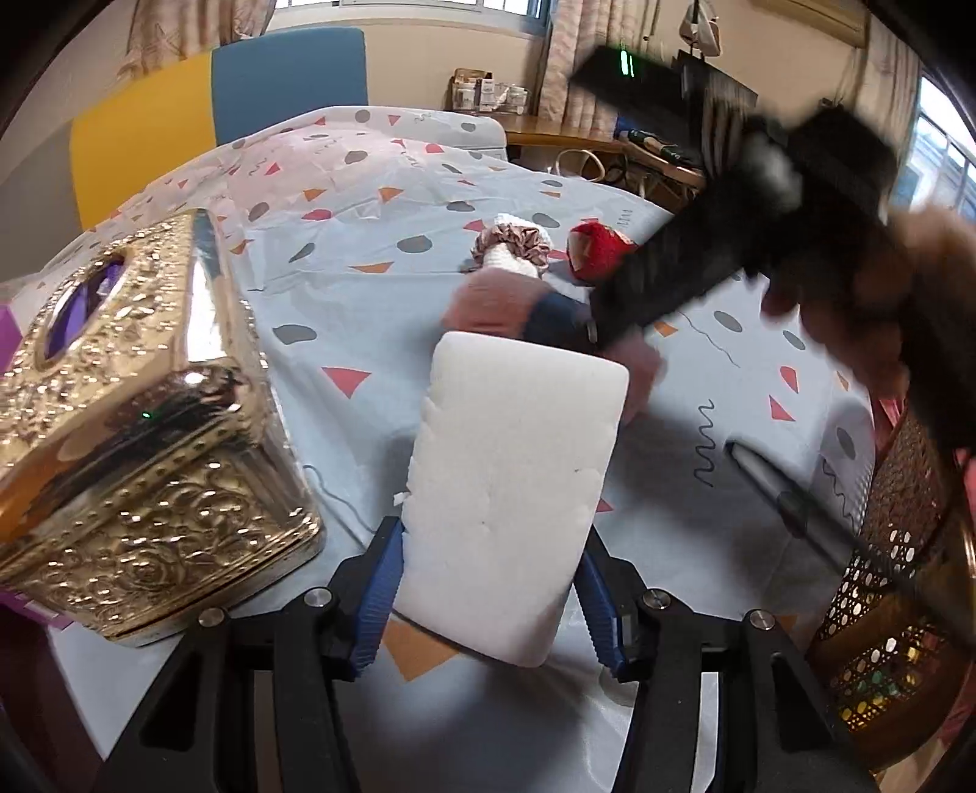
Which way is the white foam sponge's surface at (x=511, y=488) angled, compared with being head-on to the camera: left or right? left
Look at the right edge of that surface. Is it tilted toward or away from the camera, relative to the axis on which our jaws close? toward
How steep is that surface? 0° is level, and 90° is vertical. 40 deg
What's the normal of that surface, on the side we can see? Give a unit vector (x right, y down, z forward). (-0.26, -0.13, -0.96)
